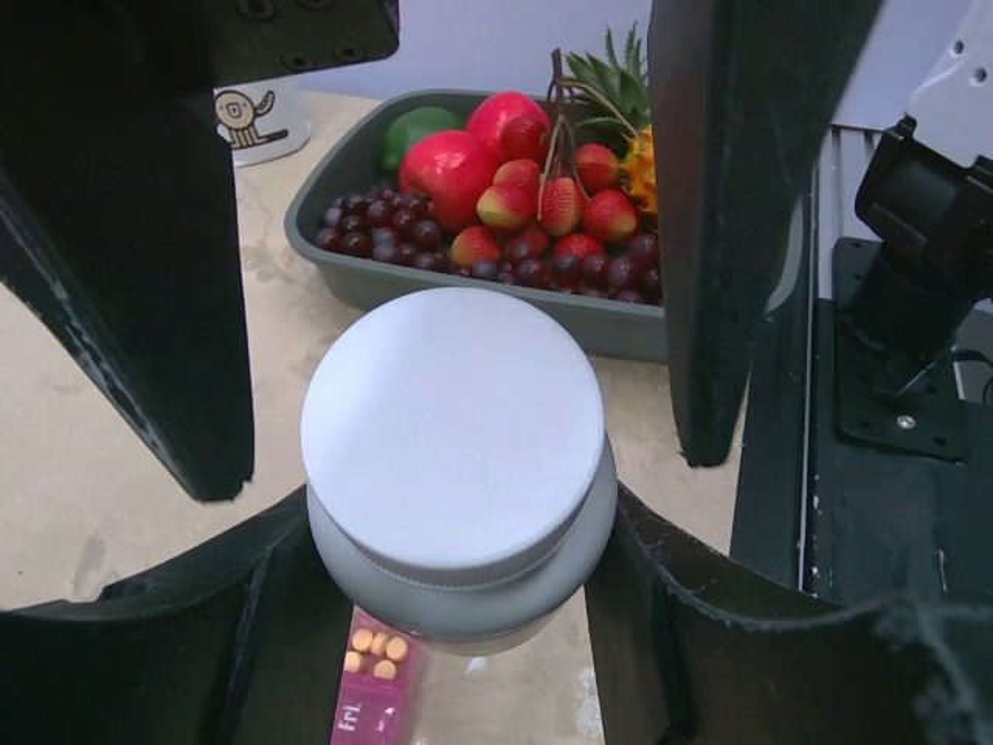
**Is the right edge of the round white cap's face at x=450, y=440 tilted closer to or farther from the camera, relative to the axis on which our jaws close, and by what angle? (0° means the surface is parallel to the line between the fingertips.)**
Closer to the camera by 1°

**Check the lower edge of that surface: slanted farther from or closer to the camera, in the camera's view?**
Closer to the camera

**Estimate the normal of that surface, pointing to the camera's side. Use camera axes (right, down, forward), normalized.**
(-0.02, -0.47, -0.88)

